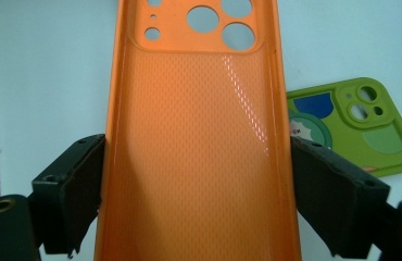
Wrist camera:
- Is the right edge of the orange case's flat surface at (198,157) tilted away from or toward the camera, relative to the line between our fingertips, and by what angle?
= 1 degree toward.
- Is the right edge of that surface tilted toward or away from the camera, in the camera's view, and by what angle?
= 5 degrees away.
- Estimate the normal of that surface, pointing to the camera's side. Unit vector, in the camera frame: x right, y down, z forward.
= (0.11, -0.21, -0.97)
